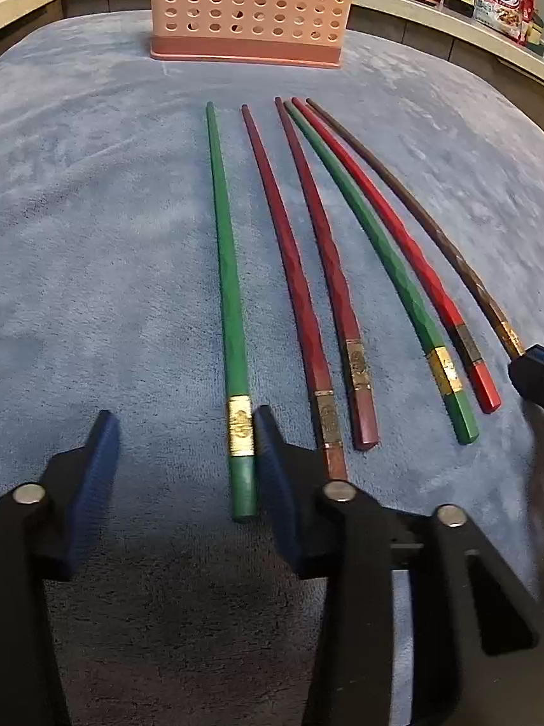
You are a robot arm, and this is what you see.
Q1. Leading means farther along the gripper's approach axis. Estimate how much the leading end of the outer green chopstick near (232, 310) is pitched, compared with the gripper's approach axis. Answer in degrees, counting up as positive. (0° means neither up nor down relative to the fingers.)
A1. 42

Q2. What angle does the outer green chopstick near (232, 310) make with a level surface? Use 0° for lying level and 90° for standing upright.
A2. 0°

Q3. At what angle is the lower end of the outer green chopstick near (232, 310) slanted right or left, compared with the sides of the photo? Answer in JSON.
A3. {"direction": "right", "degrees": 5}

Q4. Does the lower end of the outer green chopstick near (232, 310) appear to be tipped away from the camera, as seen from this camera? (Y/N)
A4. N

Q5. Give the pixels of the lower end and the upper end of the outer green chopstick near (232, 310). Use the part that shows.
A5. (244, 519) and (209, 102)

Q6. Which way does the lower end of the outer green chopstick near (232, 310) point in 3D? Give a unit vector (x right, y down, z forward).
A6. (0.11, 0.90, -0.43)

